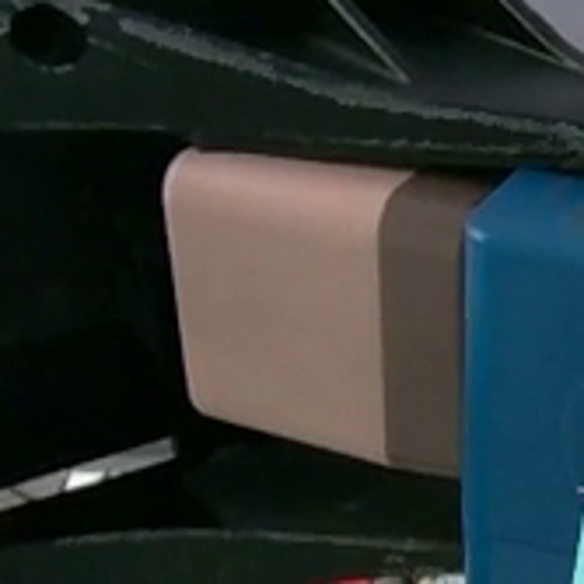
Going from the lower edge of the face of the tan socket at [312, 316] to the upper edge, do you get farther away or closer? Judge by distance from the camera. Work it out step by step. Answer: Normal (right, down, forward): [-0.53, 0.41, -0.74]
Result: closer
